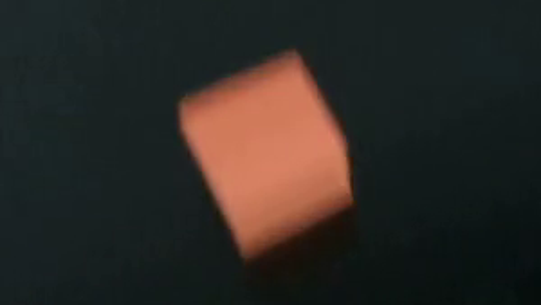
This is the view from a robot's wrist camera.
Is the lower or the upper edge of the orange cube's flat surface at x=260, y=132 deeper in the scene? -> the upper edge
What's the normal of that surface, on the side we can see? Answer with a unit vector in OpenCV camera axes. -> [-0.10, -0.36, -0.93]
